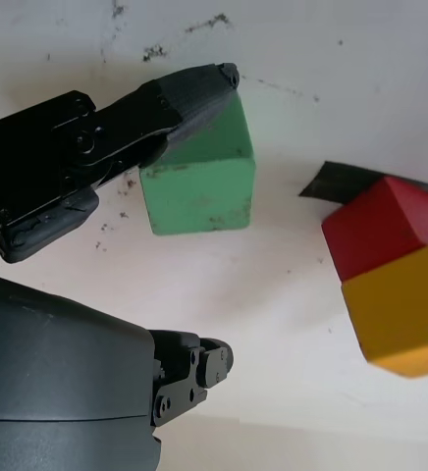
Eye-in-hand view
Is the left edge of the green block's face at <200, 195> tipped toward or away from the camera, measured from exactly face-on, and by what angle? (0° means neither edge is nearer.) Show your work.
Normal (right, down, forward): x=0.11, y=0.79, z=-0.60
Result: 8° toward the camera
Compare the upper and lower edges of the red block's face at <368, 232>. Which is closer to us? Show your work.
Normal (right, down, forward): x=-0.85, y=-0.24, z=-0.47
Result: the lower edge
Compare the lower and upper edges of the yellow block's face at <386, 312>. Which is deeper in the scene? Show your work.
Normal (right, down, forward): x=-0.80, y=-0.30, z=-0.52
Result: the upper edge
